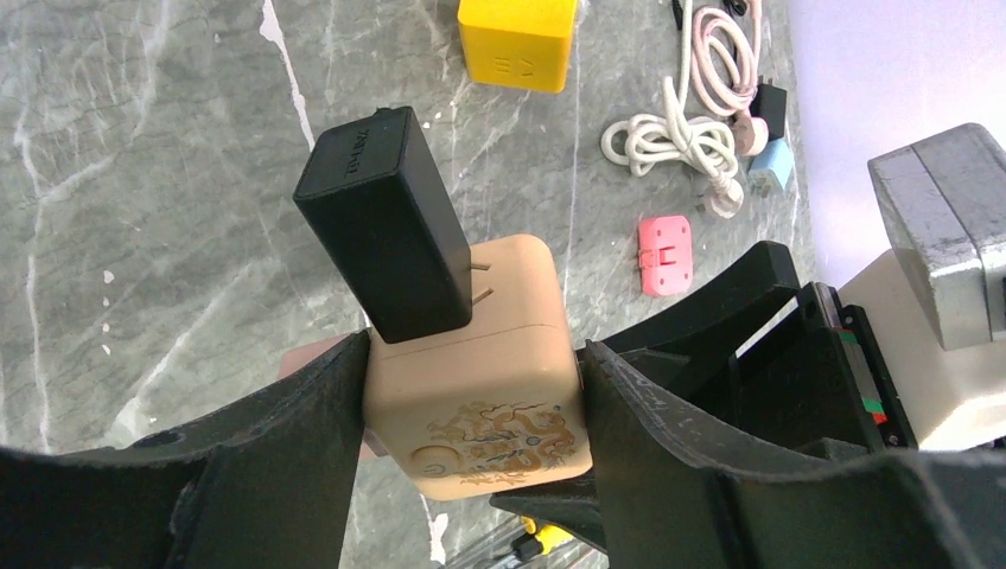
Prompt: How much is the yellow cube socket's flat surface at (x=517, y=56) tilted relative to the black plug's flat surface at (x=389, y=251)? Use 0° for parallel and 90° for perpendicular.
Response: 51 degrees.

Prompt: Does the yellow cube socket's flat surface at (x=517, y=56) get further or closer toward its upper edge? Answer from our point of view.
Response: Closer.

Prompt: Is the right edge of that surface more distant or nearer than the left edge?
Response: Nearer.

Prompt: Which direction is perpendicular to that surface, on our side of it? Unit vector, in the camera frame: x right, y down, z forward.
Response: [-0.19, 0.97, -0.12]

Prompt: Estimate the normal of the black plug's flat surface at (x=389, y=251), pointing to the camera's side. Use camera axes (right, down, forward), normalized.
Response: [0.10, 0.55, -0.83]

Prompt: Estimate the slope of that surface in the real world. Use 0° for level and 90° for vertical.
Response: 44 degrees.

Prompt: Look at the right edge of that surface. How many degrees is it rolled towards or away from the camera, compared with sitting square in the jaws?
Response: Away by 6 degrees.

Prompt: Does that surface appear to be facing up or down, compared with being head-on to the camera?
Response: Down.

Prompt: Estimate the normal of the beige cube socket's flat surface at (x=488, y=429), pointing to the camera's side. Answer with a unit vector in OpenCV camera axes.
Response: [0.06, 0.59, -0.81]

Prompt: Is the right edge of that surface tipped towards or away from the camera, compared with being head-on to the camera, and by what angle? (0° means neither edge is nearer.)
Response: Away by 4 degrees.

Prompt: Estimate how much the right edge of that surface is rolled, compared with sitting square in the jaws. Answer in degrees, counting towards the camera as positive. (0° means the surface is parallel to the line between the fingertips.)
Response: -4

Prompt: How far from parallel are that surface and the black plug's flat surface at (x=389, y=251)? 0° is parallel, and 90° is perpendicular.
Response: 3 degrees.

